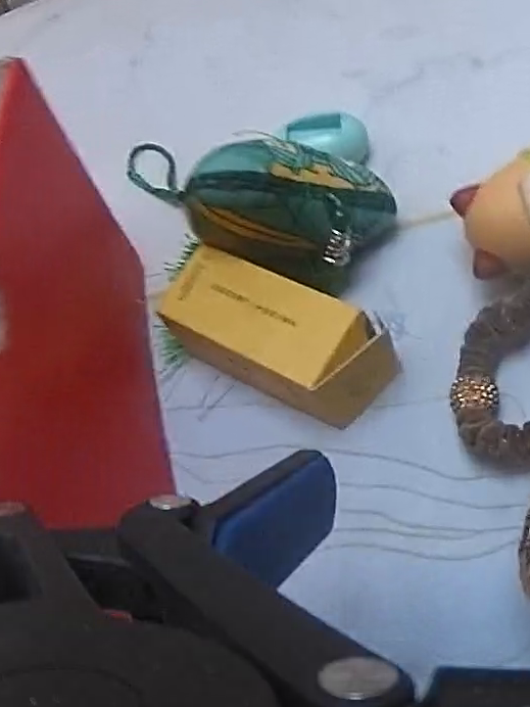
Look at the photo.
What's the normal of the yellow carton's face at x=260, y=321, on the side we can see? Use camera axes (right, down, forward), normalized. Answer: [-0.35, -0.46, -0.81]
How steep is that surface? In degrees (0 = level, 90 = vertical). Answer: 4 degrees
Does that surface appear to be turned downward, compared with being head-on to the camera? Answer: no
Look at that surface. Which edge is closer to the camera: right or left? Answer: right
